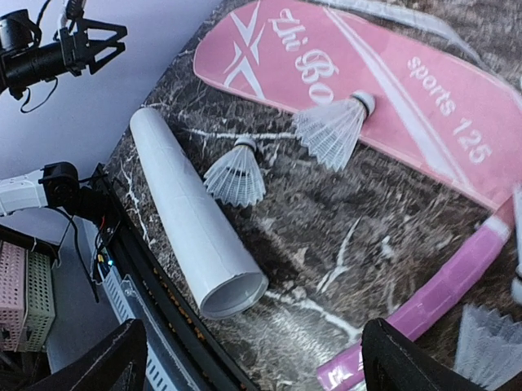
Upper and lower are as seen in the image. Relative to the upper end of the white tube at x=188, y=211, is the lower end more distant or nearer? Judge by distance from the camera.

nearer

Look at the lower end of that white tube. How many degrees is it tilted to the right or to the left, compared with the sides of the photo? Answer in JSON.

{"direction": "right", "degrees": 27}

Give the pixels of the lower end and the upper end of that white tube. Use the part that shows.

x=242, y=310 and x=140, y=109

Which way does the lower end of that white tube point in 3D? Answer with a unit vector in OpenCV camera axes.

(0.49, 0.58, -0.64)

